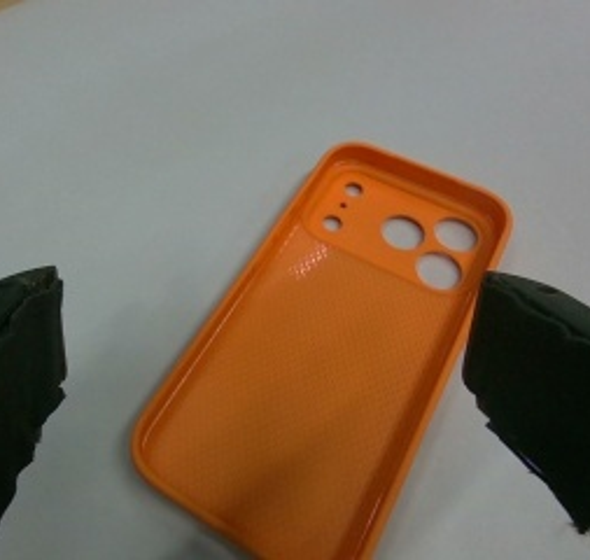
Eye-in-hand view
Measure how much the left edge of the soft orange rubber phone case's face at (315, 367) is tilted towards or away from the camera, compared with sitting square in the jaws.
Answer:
1 degree away
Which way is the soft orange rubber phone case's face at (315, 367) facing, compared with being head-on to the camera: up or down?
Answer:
up
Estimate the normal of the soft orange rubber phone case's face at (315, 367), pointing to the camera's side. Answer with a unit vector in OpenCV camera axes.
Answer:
(0.11, -0.52, -0.85)
